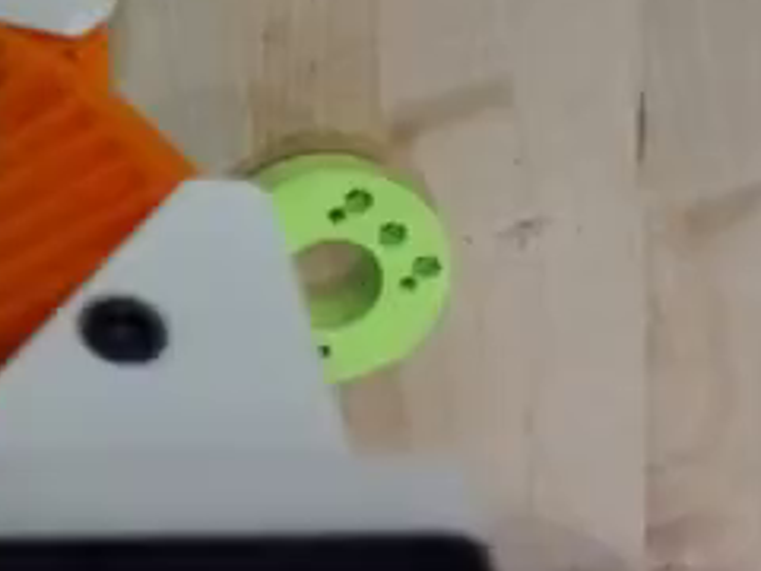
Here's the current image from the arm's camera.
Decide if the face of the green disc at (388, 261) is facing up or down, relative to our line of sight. Down.
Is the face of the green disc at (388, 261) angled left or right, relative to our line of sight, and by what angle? 24 degrees right.
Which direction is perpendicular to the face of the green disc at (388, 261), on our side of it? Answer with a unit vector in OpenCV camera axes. [0.35, 0.49, -0.80]
